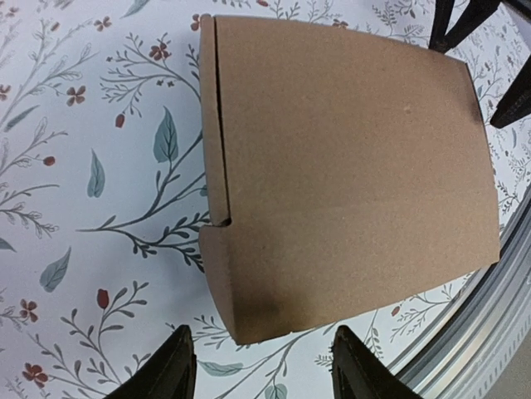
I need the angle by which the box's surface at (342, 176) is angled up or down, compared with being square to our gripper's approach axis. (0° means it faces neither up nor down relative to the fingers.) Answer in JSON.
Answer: {"direction": "up", "degrees": 29}
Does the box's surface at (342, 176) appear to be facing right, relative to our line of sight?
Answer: Yep
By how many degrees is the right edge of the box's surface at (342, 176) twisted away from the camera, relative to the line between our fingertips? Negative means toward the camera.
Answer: 14
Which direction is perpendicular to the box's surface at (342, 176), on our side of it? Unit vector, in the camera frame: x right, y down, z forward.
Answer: x=0.25, y=-0.06, z=-0.97
